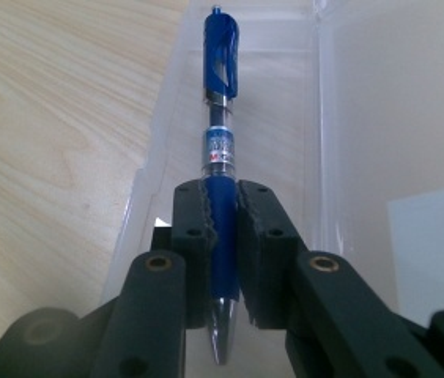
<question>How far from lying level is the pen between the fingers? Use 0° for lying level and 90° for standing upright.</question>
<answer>7 degrees</answer>
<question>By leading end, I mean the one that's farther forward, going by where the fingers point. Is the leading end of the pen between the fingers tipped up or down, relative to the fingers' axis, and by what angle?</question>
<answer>51 degrees up</answer>
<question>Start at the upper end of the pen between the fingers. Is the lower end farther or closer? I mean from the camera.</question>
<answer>closer</answer>
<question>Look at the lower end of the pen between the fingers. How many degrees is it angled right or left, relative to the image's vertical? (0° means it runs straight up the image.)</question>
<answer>1 degree right</answer>
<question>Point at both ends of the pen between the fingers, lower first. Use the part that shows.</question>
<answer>x=226, y=364 and x=216, y=6</answer>
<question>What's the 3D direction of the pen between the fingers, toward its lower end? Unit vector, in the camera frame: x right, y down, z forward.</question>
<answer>x=0.02, y=0.93, z=-0.38</answer>
